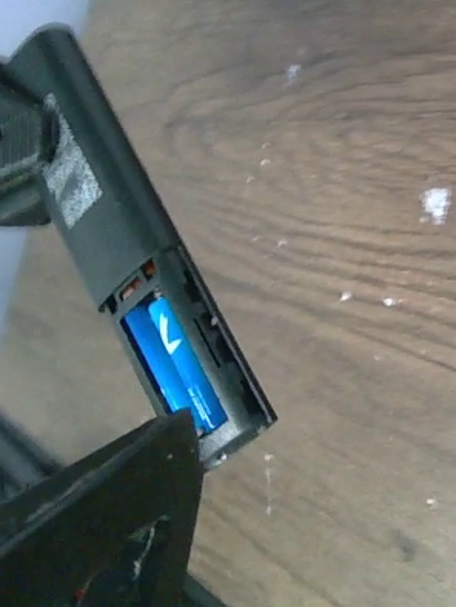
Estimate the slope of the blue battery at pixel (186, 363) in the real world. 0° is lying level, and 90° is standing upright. 13 degrees.
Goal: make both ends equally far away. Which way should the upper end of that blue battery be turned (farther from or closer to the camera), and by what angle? Turn it 17 degrees closer to the camera.
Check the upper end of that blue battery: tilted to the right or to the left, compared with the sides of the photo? Left.
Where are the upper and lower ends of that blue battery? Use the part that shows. (155, 299) and (217, 427)
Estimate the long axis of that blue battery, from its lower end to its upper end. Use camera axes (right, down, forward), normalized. [-0.42, -0.84, 0.34]
